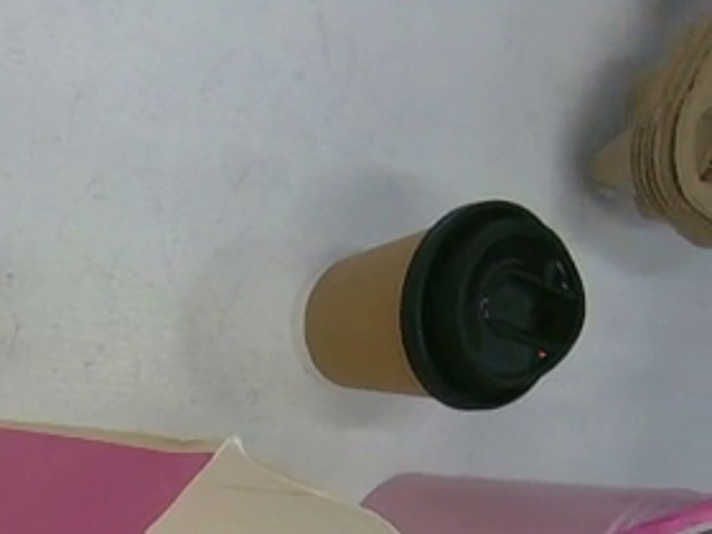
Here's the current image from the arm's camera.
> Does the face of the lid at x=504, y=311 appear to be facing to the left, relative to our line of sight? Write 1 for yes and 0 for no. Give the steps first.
Normal (right, down, forward): [0.69, -0.12, -0.72]
Result: 0
